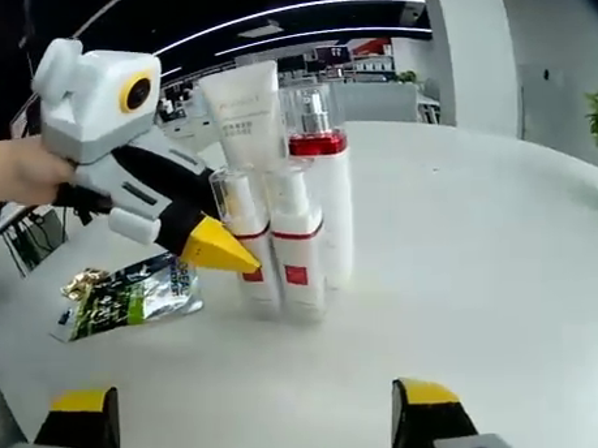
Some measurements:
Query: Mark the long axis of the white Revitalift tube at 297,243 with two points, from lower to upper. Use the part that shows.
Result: 306,321 and 285,165
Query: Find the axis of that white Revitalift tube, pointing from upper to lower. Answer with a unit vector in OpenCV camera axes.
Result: x=0.12, y=0.92, z=0.38
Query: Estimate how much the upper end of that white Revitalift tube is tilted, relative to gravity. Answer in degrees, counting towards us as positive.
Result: -7
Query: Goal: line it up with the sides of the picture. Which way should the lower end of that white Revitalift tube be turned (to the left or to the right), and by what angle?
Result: Turn it left by 7 degrees.
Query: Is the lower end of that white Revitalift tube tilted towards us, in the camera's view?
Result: Nope.
